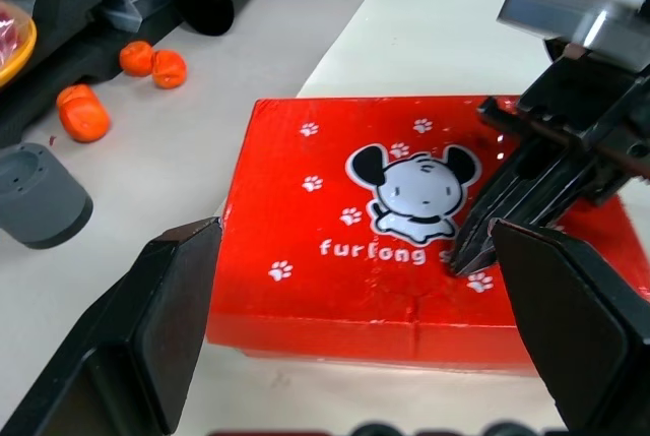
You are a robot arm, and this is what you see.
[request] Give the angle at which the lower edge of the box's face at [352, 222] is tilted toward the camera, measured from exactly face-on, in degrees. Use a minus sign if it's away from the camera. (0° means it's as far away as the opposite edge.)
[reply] 33
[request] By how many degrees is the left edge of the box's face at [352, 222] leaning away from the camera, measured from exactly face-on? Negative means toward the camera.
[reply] 3
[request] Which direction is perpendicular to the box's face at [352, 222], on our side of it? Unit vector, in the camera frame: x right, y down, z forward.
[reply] [-0.10, -0.55, -0.83]
